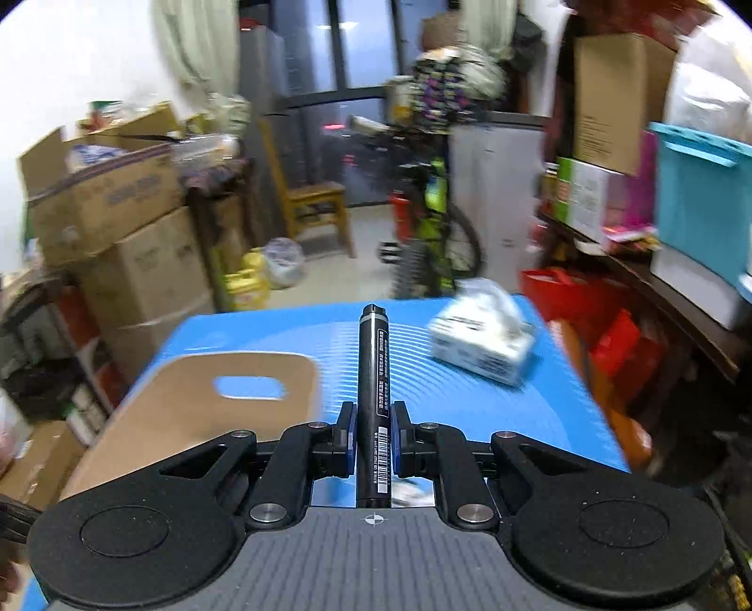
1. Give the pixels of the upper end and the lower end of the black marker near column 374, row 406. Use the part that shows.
column 374, row 304 and column 373, row 507
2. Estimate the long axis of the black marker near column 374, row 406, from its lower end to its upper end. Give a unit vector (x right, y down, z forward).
[0.00, -0.73, 0.68]
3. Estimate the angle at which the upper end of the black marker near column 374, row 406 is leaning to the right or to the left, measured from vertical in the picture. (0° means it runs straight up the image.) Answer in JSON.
{"direction": "none", "degrees": 0}
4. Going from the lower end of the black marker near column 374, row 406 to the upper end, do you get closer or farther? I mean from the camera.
Farther
